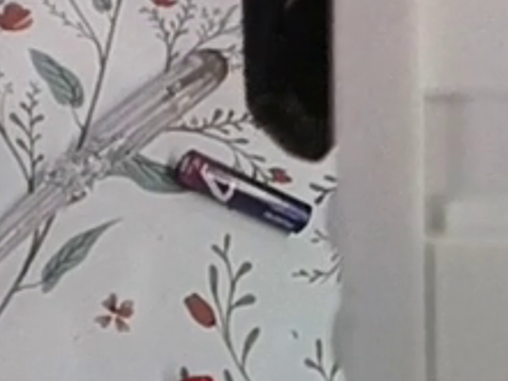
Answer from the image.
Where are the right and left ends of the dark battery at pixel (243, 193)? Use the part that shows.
(307, 224) and (178, 164)
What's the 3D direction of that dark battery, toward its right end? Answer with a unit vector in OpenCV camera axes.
(0.84, 0.41, 0.34)
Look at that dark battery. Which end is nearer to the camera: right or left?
Left
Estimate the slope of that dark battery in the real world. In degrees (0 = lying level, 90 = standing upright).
1°
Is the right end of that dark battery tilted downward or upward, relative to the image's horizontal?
Down
